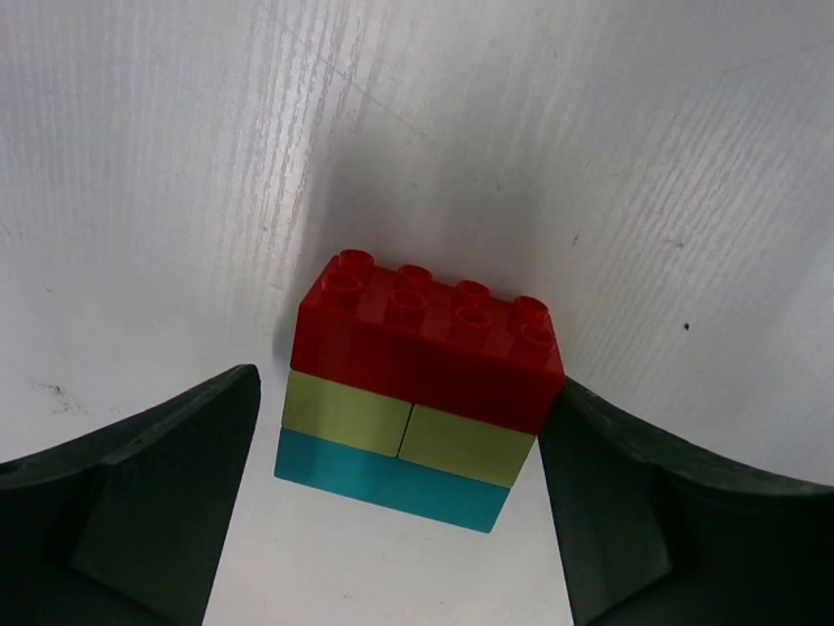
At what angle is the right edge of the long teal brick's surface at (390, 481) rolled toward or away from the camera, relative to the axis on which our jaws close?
Toward the camera by 4°
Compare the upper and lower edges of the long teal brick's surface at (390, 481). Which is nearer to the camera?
The upper edge
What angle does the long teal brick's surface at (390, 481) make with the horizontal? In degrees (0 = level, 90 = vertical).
3°
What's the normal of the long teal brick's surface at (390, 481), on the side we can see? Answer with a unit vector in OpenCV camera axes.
(-0.06, 0.46, -0.88)
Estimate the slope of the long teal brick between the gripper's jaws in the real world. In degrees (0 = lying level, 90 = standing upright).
2°
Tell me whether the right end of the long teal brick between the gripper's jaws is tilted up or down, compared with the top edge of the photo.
Down
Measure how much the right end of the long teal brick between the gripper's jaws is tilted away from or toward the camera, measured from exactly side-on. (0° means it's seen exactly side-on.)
Away from the camera by 7°
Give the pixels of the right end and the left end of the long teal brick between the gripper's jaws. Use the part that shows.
(504, 513) and (274, 452)
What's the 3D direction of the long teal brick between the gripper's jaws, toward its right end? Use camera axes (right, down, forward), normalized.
(0.96, 0.28, 0.08)
